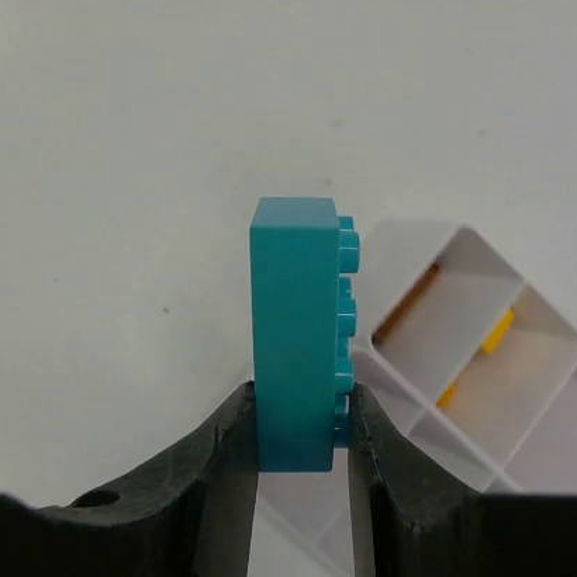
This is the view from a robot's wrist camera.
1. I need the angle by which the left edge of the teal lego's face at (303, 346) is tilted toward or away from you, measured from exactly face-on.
4 degrees away from me
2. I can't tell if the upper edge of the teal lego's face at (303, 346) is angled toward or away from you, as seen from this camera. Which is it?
toward me
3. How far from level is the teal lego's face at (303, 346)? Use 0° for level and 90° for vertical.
32 degrees
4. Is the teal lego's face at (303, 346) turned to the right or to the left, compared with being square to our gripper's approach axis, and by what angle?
1 degree to the left
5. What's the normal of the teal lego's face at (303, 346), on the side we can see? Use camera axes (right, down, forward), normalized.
(-0.08, 0.33, -0.94)
